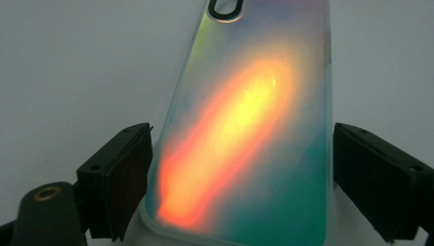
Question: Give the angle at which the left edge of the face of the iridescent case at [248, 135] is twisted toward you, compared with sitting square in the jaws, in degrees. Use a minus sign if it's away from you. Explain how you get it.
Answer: Normal (right, down, forward): x=0.02, y=-0.37, z=-0.93
Line between the fingertips: x=1.00, y=0.00, z=0.00
Result: 1

